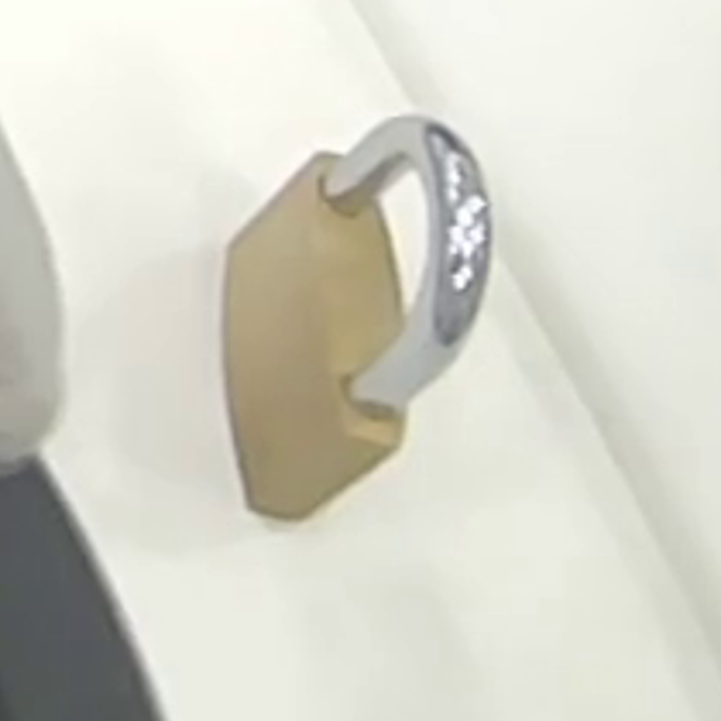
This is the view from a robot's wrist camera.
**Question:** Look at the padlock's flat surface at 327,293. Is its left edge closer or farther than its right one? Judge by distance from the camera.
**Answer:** farther

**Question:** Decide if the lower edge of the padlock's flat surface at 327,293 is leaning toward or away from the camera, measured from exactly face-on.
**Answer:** toward the camera

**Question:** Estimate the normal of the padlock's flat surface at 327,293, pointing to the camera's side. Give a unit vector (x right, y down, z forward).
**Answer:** x=-0.88, y=-0.15, z=-0.46

